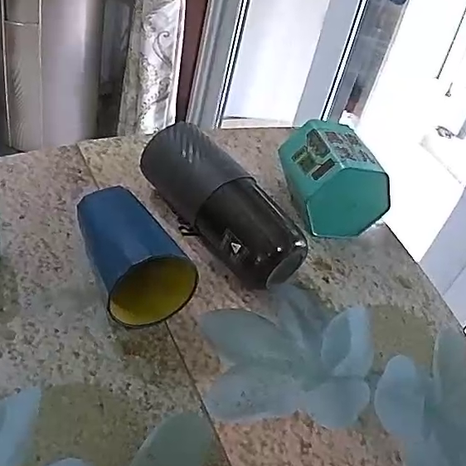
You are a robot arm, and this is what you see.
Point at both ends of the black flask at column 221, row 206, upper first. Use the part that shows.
column 151, row 137 and column 288, row 278
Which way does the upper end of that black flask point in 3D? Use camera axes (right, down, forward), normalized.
[-0.63, -0.68, 0.37]
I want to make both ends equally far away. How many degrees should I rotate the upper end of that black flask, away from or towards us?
turn it towards us by 26°
